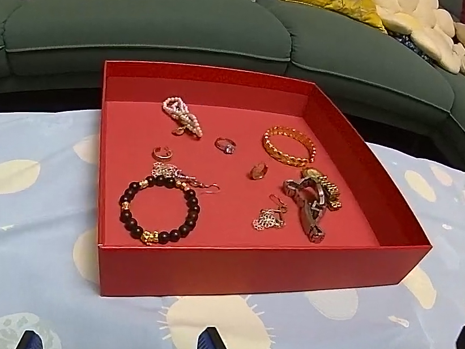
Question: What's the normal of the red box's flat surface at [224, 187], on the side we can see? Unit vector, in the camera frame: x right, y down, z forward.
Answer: (0.25, -0.75, -0.61)

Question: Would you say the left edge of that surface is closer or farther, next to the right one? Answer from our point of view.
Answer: Closer.

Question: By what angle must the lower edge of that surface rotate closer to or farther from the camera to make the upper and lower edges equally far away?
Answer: Turn it farther from the camera by 49°.

